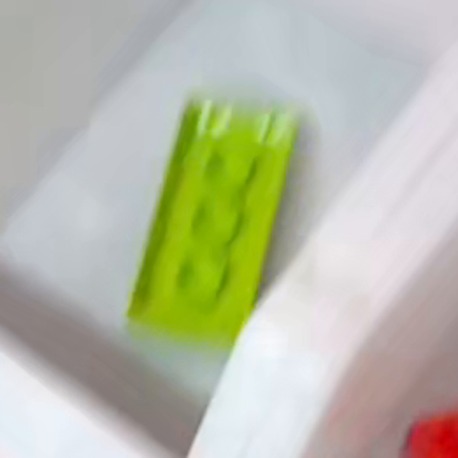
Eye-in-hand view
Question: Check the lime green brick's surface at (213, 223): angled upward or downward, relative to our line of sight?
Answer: Up.

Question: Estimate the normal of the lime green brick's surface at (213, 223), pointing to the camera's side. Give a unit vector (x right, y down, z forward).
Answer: [-0.03, -0.53, -0.85]

